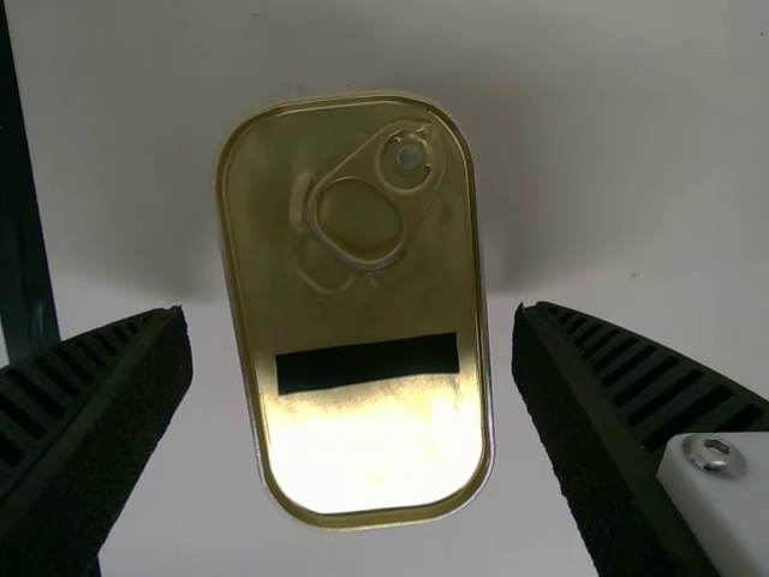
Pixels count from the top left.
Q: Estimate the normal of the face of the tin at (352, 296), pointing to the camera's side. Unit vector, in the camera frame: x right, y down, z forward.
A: [0.00, 0.21, -0.98]
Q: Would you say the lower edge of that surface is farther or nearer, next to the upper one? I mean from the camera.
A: Farther
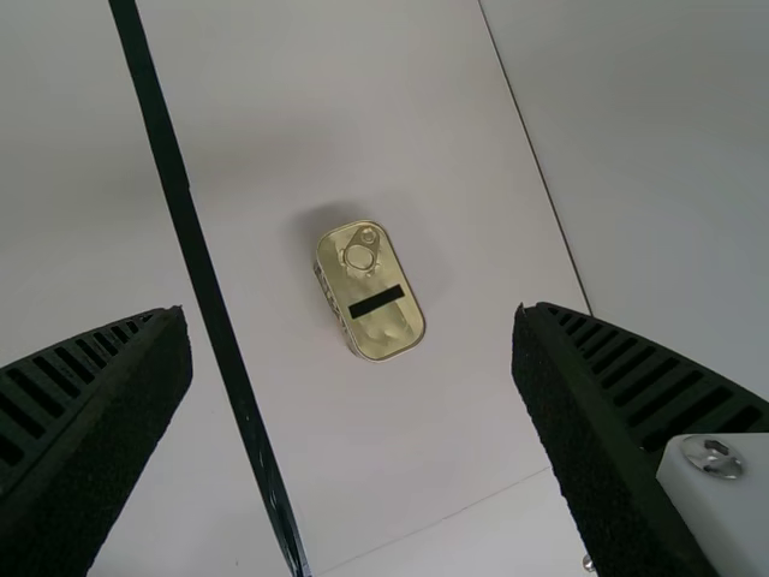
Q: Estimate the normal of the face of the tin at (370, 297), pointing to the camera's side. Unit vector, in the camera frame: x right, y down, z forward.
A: [0.19, -0.15, -0.97]
